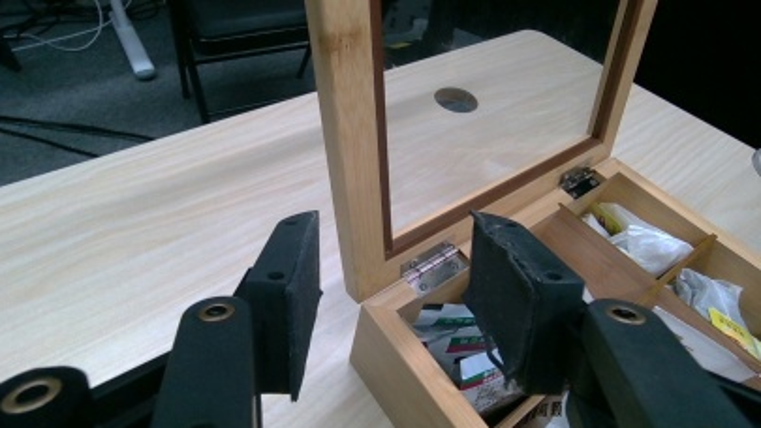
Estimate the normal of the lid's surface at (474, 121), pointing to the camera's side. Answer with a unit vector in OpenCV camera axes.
x=0.61, y=0.40, z=-0.68
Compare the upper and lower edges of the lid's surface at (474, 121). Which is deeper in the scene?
Lower.
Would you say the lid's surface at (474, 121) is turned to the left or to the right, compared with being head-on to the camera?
Right.
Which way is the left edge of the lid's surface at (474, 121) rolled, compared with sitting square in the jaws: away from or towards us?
Towards.
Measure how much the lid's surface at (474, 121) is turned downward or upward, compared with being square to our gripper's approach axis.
Down by 14 deg.
